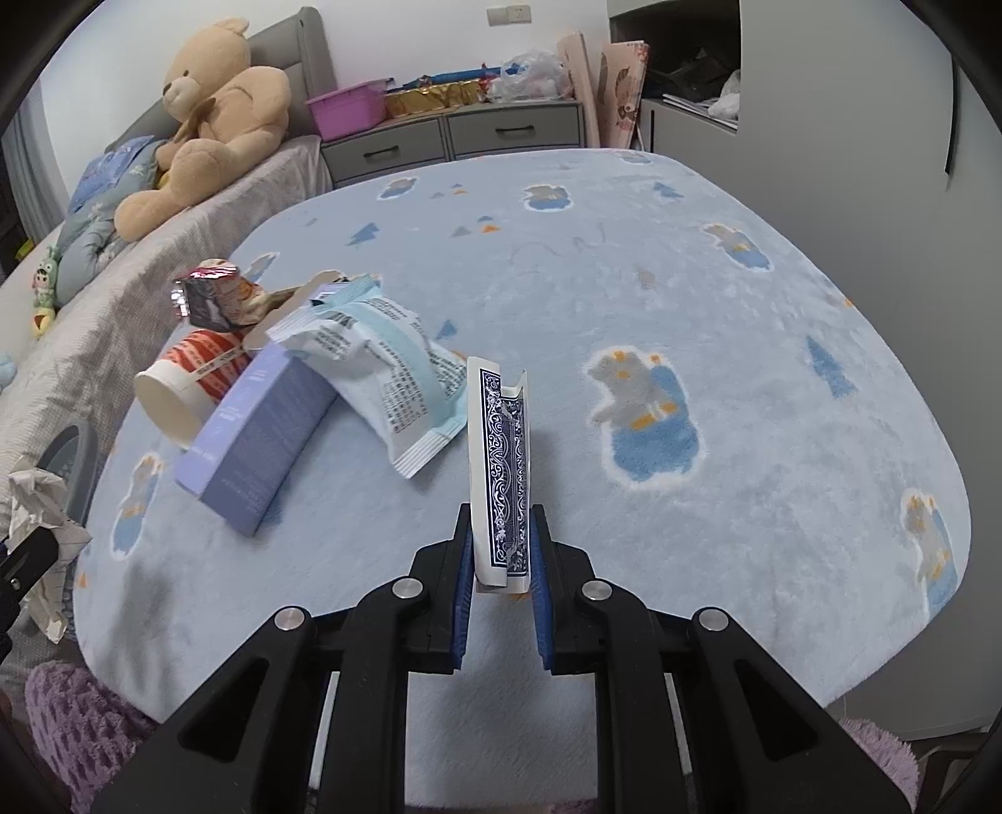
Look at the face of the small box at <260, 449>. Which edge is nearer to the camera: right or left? left
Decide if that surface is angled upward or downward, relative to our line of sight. down
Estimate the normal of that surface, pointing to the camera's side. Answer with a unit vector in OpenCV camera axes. [0.93, 0.16, -0.32]
